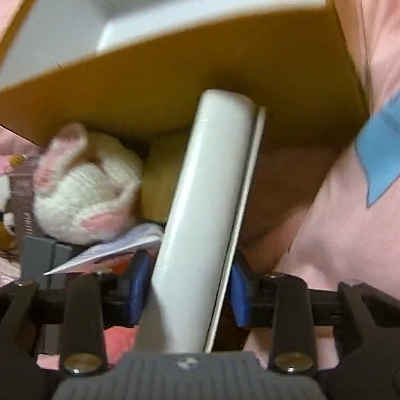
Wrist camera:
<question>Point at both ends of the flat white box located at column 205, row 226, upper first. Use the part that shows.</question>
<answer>column 238, row 94 and column 169, row 357</answer>
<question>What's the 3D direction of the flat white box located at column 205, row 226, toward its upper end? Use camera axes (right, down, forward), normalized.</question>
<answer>(0.25, -0.92, 0.31)</answer>
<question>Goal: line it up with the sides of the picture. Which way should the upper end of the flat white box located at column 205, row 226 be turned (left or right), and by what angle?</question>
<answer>turn it left by 15°</answer>
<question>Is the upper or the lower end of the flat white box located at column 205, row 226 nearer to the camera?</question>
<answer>lower</answer>
